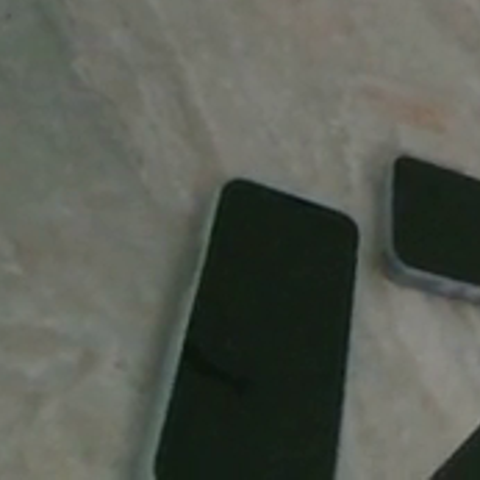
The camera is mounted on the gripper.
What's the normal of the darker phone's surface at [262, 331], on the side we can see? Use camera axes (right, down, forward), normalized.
[0.42, -0.55, -0.73]

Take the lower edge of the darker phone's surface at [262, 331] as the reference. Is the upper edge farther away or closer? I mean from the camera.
farther away

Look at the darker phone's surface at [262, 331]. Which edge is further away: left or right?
the right edge

